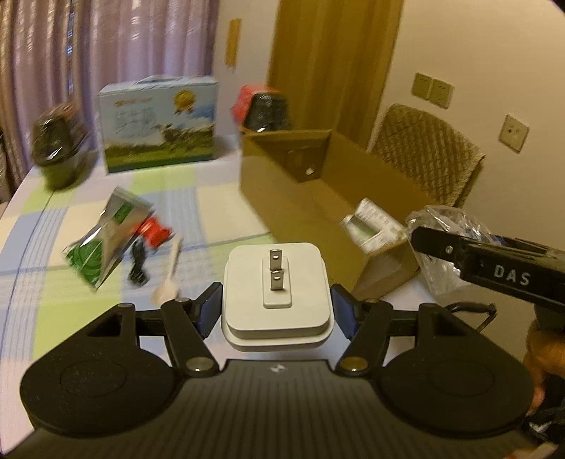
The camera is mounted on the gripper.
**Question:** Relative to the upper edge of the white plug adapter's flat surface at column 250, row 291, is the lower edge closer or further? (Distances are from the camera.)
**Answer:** Closer.

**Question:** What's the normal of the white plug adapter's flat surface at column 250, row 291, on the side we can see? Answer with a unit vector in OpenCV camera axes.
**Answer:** [0.00, -0.71, -0.71]

